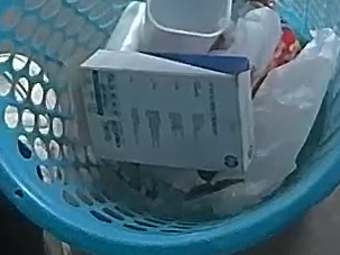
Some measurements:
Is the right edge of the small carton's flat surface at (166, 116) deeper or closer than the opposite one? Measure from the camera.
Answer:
Closer.
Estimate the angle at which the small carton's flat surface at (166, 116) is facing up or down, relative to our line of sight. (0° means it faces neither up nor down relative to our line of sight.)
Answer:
Down by 26°.
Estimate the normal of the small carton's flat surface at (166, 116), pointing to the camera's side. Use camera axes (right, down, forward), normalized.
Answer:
x=-0.36, y=0.43, z=-0.83
